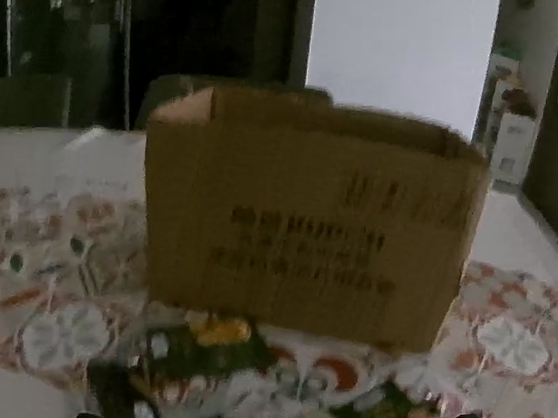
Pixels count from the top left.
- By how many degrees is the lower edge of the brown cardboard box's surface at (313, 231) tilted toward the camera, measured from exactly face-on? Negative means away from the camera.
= -26
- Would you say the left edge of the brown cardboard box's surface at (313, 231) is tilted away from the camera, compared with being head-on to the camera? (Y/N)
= Y
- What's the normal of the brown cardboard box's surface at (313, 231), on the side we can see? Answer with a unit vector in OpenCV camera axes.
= (-0.19, 0.40, -0.90)
